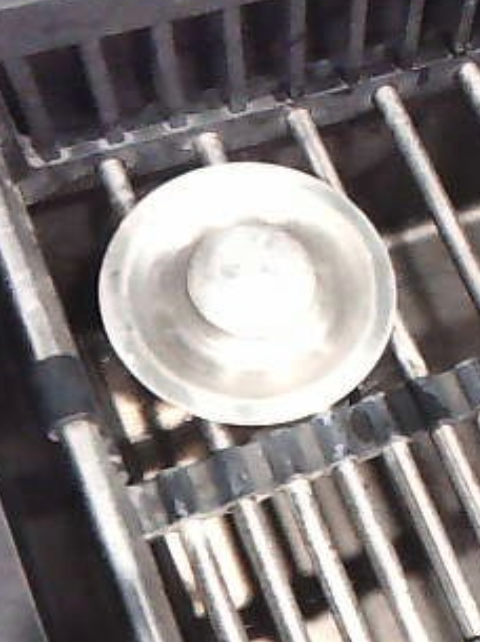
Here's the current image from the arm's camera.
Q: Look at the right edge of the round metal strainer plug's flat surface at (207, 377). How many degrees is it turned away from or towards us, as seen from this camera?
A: 4 deg towards
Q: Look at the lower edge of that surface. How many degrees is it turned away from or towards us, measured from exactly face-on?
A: 20 deg towards
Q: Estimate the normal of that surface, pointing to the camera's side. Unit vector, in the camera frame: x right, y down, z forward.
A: [-0.03, -0.40, -0.92]
